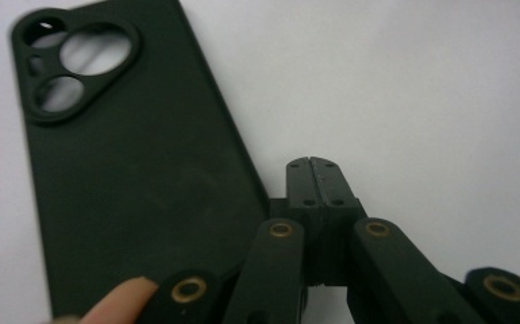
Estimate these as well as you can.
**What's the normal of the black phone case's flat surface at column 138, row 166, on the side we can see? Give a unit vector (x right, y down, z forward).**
(-0.07, -0.36, -0.93)

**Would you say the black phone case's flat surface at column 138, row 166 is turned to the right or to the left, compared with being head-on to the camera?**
To the left.

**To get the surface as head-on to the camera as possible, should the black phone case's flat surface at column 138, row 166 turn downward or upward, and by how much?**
Turn it 22° downward.

